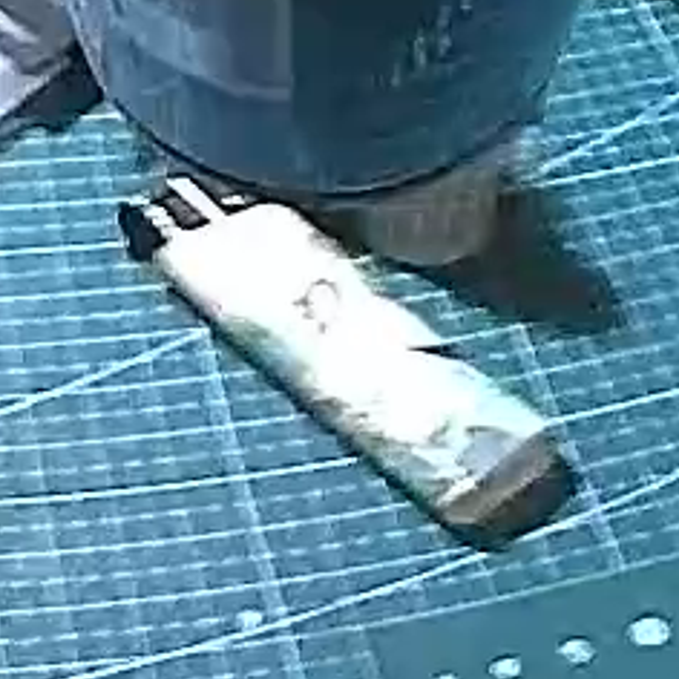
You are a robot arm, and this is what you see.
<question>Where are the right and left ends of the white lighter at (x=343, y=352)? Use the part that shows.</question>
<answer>(x=541, y=515) and (x=153, y=179)</answer>
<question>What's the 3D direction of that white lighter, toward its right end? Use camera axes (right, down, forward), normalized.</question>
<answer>(0.68, 0.65, -0.35)</answer>
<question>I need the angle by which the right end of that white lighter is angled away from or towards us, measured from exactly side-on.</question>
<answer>20 deg towards us</answer>
